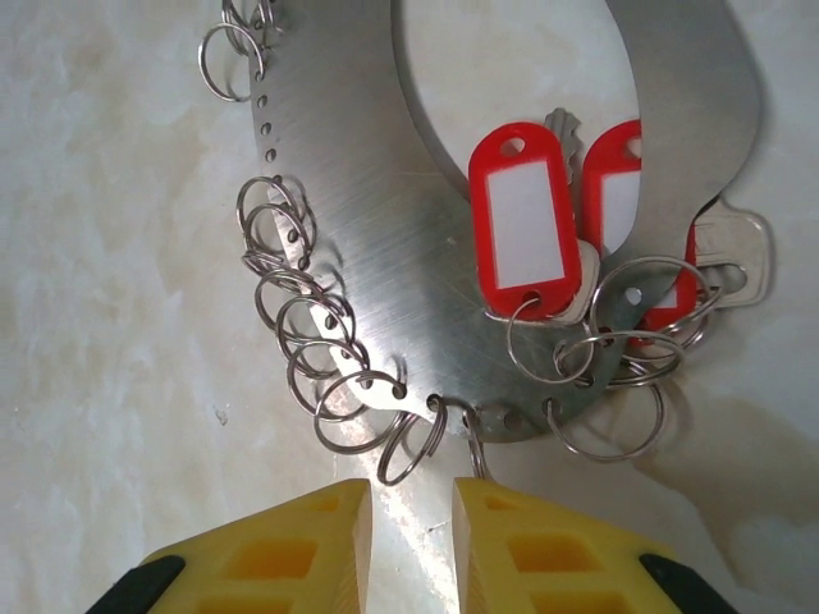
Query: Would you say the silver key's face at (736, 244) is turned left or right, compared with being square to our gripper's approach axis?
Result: Left
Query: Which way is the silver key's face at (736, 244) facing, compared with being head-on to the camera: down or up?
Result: Up
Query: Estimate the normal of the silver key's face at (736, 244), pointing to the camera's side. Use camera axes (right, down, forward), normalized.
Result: [-0.42, -0.12, -0.90]
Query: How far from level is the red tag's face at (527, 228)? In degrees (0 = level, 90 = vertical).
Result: 4 deg
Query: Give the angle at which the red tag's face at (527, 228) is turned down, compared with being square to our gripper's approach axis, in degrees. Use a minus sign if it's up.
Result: -37
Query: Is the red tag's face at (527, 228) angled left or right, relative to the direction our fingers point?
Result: Left
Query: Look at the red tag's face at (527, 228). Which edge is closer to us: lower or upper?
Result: The lower edge
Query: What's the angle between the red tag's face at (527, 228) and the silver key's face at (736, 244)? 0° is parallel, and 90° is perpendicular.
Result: 4 deg
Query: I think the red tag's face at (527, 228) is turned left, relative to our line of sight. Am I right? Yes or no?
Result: Yes
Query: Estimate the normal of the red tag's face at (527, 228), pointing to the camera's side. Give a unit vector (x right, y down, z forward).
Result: [-0.41, -0.19, -0.89]
